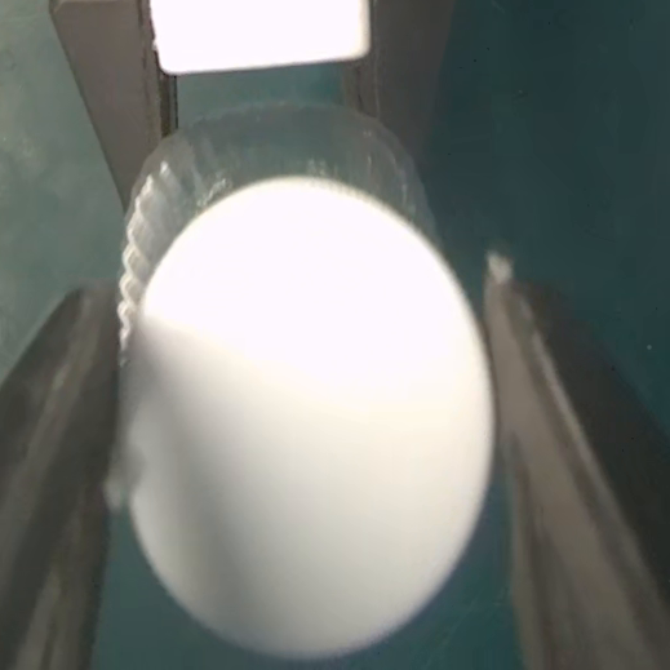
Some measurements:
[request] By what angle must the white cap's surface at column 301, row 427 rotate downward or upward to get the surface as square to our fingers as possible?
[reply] turn it down by 32 degrees
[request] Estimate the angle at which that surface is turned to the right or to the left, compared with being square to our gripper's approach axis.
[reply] 0 degrees
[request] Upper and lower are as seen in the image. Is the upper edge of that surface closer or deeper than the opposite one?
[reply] closer
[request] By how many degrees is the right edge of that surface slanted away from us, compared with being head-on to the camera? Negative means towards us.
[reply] 1
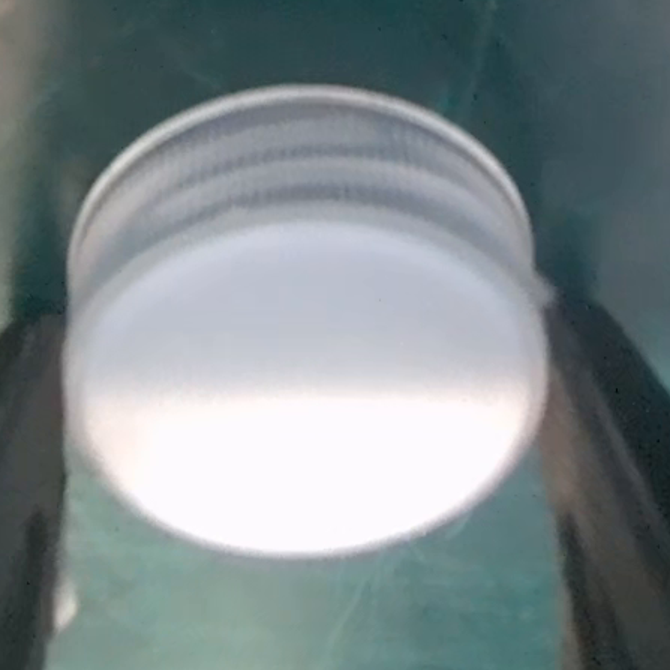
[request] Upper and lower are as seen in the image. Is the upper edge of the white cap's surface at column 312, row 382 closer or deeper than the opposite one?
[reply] closer
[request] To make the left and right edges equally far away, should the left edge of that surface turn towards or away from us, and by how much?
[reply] turn it away from us by 2 degrees
